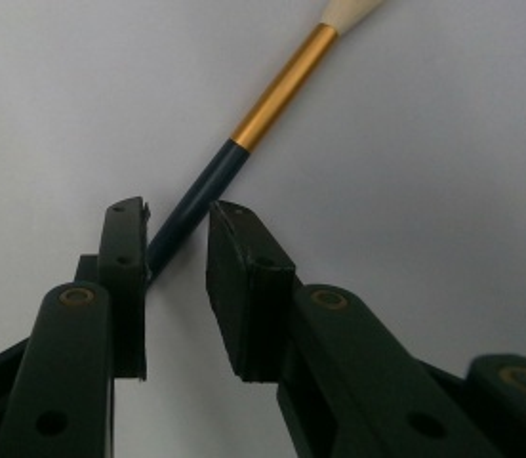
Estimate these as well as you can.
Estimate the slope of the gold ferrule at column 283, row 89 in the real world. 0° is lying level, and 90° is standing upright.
1°.
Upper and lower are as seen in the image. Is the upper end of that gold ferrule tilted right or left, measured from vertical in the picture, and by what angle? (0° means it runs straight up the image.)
37° right.
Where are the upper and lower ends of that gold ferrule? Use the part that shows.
column 331, row 26 and column 241, row 145
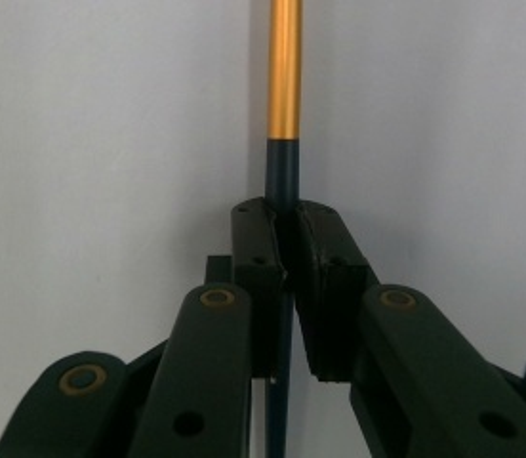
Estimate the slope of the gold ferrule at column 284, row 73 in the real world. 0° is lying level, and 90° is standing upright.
0°.
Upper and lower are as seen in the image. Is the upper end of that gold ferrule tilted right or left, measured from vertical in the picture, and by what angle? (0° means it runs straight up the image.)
2° right.
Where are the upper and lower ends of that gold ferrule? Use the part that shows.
column 286, row 0 and column 282, row 138
